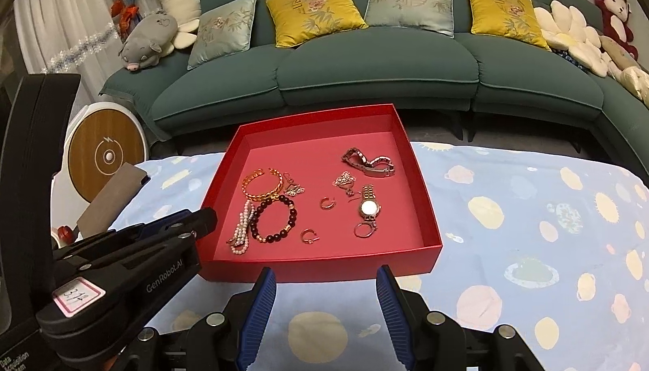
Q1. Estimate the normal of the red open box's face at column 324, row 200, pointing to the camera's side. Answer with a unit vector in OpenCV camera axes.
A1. (-0.17, -0.70, -0.70)

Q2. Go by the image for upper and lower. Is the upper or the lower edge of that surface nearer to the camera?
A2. Lower

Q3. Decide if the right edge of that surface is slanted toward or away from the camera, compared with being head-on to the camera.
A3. Toward

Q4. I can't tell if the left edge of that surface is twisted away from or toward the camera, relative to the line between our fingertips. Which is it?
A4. Away

